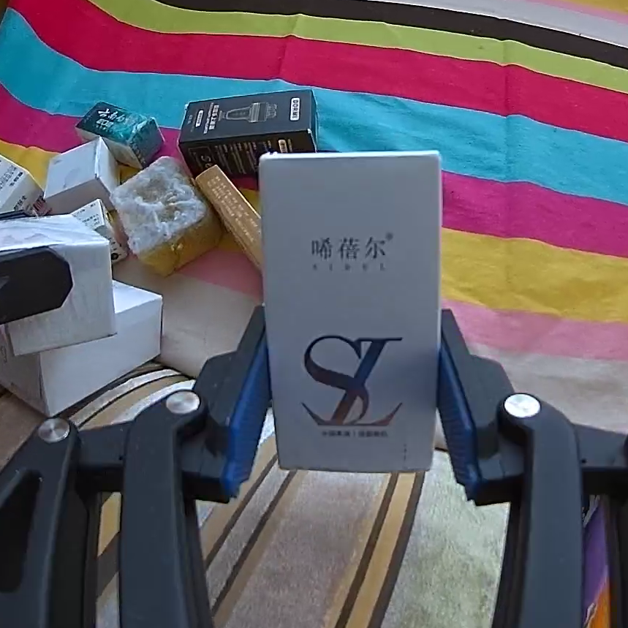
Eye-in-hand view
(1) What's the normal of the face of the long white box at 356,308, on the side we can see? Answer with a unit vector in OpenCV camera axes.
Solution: [-0.12, 0.30, -0.94]
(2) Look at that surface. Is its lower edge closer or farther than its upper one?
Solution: Farther.
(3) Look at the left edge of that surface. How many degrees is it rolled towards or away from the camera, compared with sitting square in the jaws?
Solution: Away from the camera by 2°.
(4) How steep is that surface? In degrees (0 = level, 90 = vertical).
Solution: 41°.
